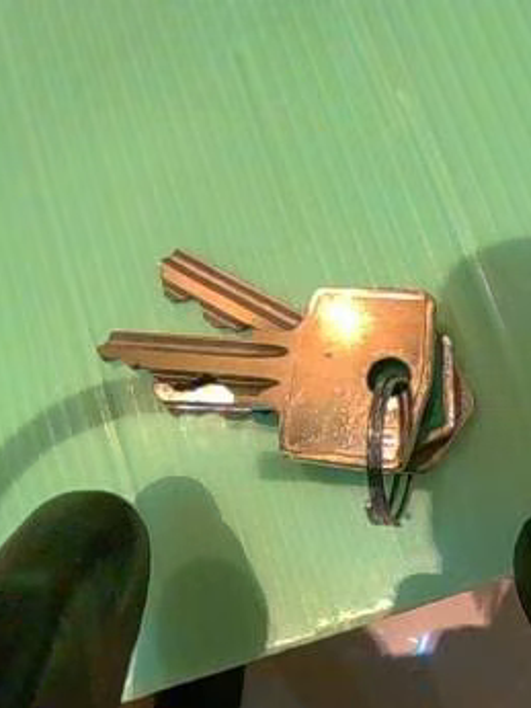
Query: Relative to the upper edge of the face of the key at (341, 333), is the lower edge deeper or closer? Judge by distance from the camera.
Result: closer
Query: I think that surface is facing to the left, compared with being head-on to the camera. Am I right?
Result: yes
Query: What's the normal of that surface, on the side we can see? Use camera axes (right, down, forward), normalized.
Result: [-0.33, -0.41, -0.85]
